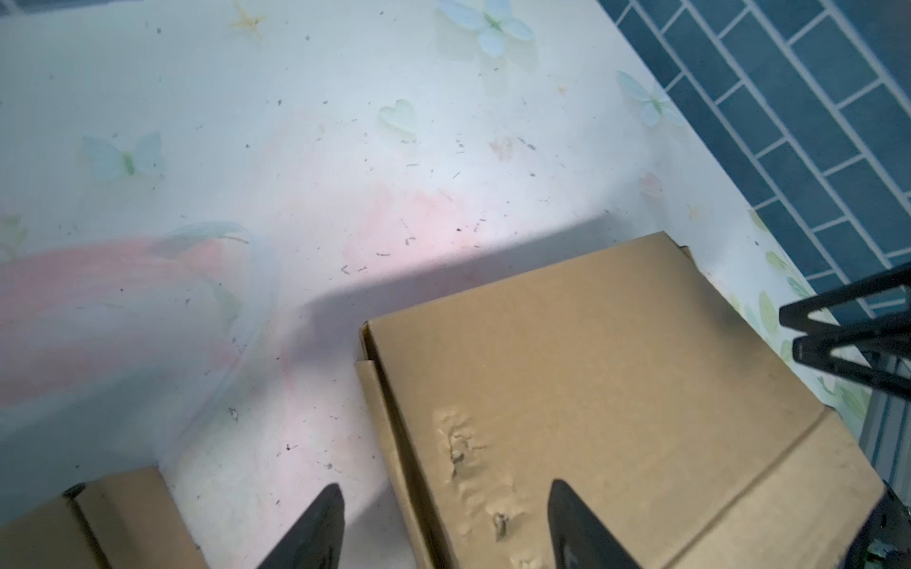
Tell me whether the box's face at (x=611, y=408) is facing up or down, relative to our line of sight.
Up

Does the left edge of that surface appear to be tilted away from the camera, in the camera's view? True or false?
False

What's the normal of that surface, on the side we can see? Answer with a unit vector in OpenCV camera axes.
(0.24, -0.56, -0.79)

